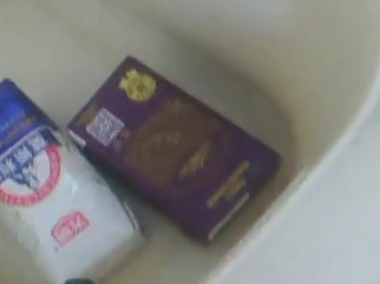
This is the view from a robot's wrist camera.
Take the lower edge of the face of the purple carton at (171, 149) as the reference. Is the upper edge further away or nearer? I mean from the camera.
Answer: Further away.
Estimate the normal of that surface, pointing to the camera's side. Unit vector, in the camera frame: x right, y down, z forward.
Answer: x=-0.03, y=-0.32, z=-0.95
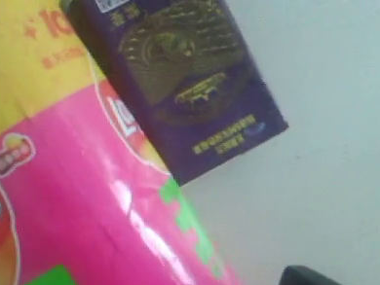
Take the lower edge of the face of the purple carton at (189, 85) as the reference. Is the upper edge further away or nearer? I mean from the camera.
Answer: Further away.
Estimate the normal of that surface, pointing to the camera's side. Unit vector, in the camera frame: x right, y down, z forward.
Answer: x=0.34, y=-0.17, z=-0.92
